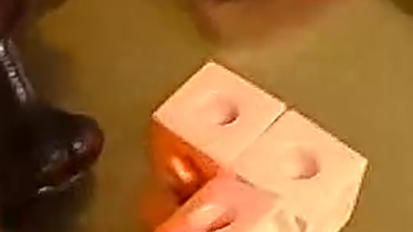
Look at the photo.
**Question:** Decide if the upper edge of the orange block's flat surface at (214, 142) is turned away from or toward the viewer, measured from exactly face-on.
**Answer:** away from the viewer

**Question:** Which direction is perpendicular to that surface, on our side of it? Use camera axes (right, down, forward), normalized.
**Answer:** [0.02, -0.63, -0.77]

